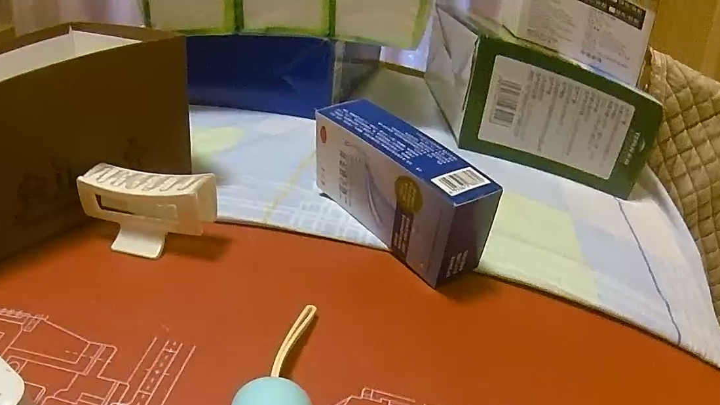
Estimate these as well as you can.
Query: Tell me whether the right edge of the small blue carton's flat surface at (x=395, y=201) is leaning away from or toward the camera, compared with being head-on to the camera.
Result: toward the camera
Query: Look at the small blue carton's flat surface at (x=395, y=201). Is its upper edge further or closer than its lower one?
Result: closer
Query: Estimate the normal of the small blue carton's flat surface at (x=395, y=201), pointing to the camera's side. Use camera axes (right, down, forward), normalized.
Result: (-0.78, 0.32, -0.53)
